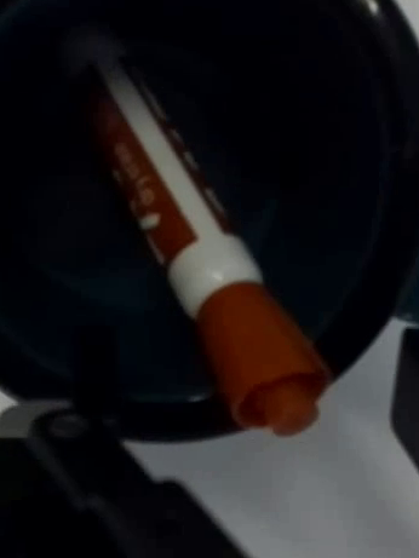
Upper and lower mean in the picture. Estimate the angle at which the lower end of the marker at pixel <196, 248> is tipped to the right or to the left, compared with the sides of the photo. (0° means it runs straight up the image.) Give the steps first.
Ends: lower <302, 430>; upper <91, 68>
Result: To the right by 30 degrees

